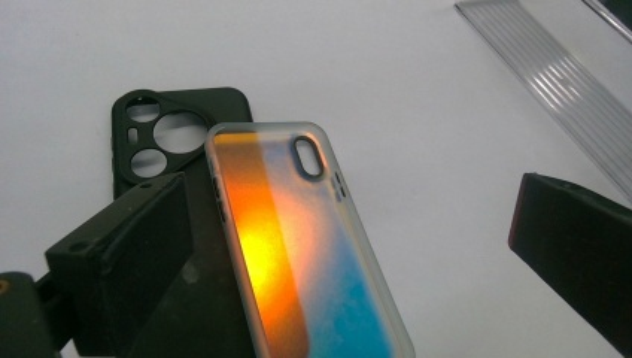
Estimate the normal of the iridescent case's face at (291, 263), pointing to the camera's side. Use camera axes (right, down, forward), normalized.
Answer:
[0.30, -0.46, -0.83]
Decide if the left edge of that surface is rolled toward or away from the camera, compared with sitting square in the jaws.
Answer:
toward
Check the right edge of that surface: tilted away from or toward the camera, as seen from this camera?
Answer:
away
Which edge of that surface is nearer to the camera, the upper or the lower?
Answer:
lower
